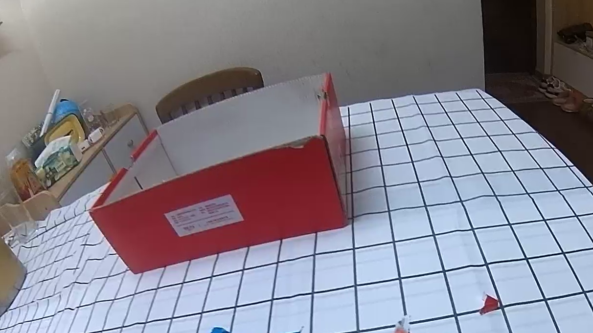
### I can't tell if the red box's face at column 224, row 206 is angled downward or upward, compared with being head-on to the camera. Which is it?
Down

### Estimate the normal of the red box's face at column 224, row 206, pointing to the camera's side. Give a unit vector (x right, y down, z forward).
x=-0.07, y=0.55, z=-0.83

